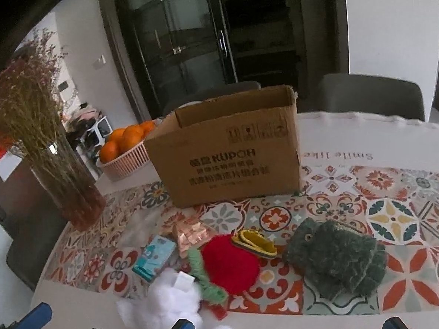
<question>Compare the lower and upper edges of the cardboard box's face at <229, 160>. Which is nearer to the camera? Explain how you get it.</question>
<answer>Normal (right, down, forward): [-0.18, 0.55, -0.82]
Result: The upper edge</answer>
